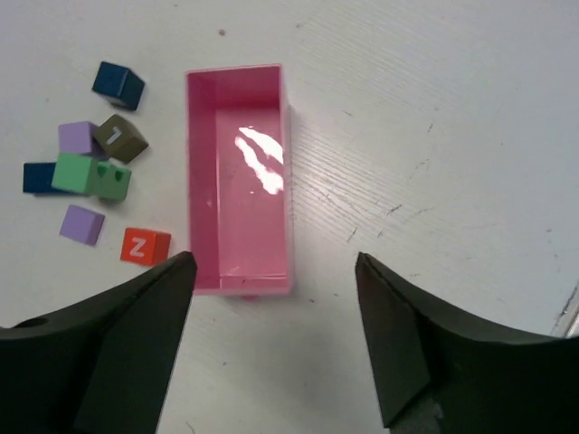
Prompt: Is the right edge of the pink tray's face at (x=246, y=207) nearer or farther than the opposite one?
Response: nearer

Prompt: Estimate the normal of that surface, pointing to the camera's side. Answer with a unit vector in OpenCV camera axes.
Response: (-0.09, -0.06, -0.99)

